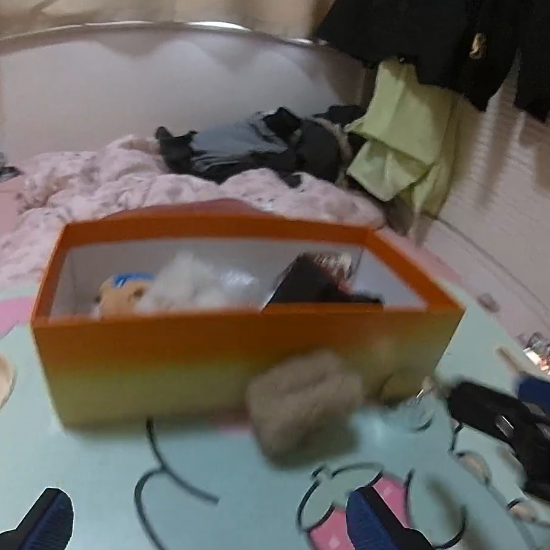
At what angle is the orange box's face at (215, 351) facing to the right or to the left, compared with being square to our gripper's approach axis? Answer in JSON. {"direction": "right", "degrees": 13}
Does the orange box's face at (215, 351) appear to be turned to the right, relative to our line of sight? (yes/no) yes
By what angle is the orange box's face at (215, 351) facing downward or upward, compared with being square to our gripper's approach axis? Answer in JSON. {"direction": "down", "degrees": 32}
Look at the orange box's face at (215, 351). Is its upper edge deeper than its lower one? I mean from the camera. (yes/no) no
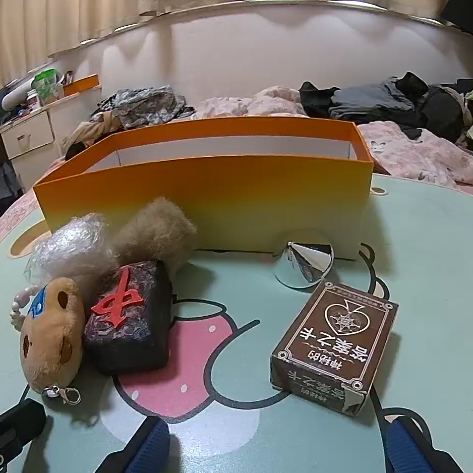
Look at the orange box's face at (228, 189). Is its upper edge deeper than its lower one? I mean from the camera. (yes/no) no
